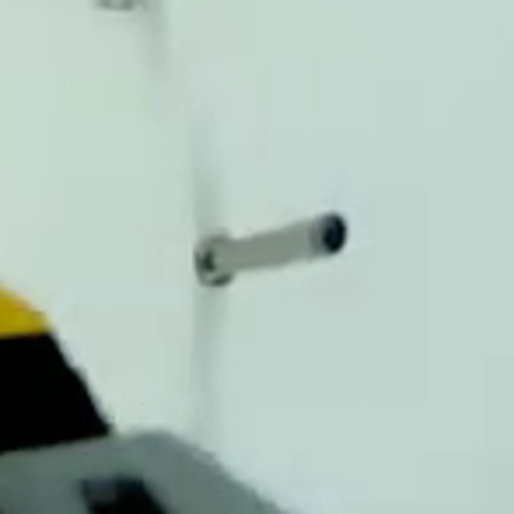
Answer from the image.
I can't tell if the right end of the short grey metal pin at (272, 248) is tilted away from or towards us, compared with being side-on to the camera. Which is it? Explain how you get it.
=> Ends: right (347, 229); left (196, 263)
Axis, left to right (right, down, forward): [0.60, -0.09, -0.80]
Result: towards us
